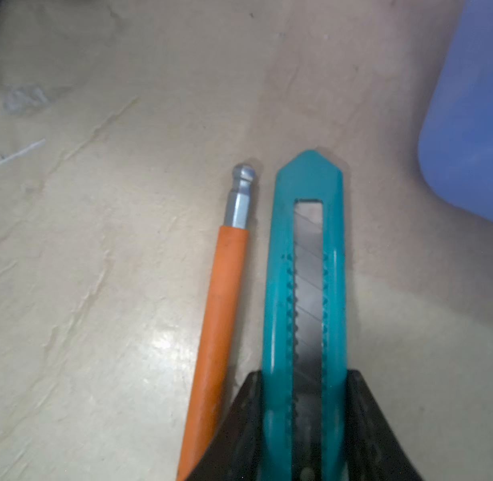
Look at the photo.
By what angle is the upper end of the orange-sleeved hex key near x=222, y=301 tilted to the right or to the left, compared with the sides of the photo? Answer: 10 degrees to the right.
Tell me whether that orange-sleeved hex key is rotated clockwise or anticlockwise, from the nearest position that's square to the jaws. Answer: Clockwise.
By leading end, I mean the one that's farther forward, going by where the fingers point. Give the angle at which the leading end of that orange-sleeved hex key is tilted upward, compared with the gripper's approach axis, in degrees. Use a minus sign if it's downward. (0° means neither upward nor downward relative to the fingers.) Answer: 59
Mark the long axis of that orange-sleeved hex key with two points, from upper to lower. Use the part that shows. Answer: x=246, y=164 and x=191, y=480
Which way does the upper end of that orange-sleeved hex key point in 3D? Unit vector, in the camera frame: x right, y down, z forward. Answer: x=0.18, y=-0.98, z=0.02
